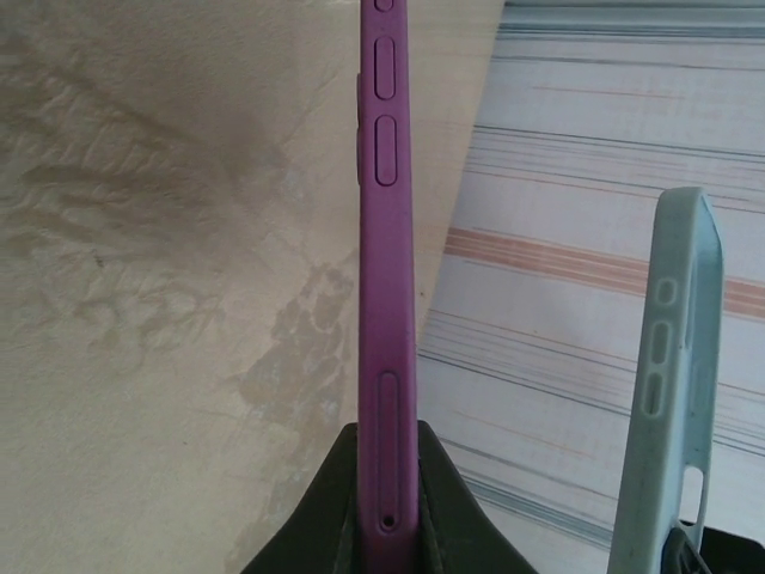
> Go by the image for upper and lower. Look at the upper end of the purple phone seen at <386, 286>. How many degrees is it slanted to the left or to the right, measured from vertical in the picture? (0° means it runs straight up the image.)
1° to the left
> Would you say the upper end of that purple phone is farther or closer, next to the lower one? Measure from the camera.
farther
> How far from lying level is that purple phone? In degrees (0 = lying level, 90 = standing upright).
18°
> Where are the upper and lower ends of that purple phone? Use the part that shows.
<383, 0> and <389, 573>
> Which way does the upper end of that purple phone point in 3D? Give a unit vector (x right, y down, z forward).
[-0.01, -0.98, 0.20]
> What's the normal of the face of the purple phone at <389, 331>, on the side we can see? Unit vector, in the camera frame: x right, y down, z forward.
[0.01, -0.20, -0.98]
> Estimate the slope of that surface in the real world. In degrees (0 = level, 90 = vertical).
71°
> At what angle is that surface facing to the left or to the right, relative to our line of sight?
2° to the right
